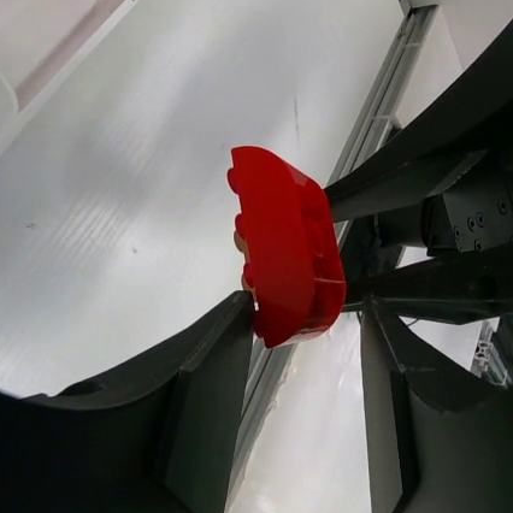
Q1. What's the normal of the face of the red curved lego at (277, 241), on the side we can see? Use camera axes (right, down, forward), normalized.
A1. x=-0.37, y=-0.11, z=-0.92

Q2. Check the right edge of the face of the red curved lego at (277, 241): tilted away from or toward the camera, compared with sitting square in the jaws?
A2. toward

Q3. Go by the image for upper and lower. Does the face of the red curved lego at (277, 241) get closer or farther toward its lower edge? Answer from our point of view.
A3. closer

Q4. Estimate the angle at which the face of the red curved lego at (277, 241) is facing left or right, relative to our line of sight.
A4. 20 degrees left

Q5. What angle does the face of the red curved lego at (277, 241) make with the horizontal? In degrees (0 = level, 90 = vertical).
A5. 69 degrees

